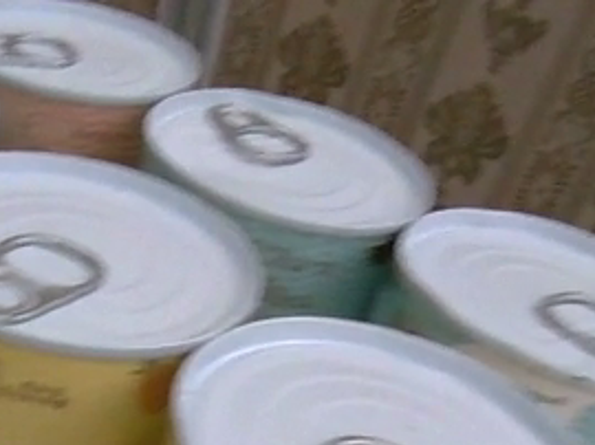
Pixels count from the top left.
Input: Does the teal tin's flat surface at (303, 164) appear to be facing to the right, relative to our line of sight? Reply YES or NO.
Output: YES
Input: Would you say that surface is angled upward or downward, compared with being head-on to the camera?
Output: upward
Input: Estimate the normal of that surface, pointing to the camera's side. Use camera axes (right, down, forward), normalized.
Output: [0.27, -0.86, -0.44]
